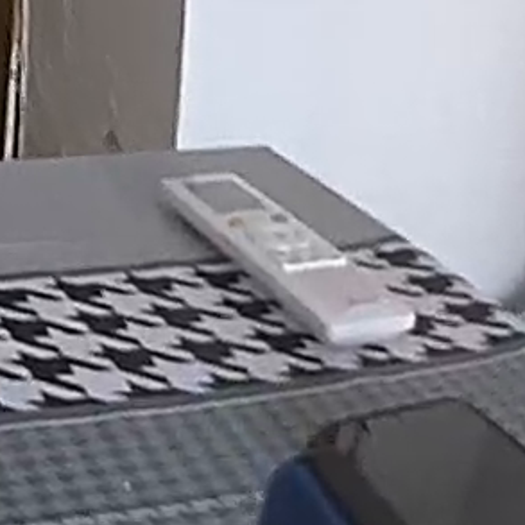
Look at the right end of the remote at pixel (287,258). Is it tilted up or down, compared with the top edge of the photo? Down
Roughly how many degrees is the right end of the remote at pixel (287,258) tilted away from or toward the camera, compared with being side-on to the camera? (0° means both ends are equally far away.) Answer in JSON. {"direction": "toward", "degrees": 51}
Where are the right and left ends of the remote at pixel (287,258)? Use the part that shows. (399,348) and (172,169)
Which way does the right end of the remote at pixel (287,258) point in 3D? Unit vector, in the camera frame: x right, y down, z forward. x=0.50, y=0.39, z=-0.77
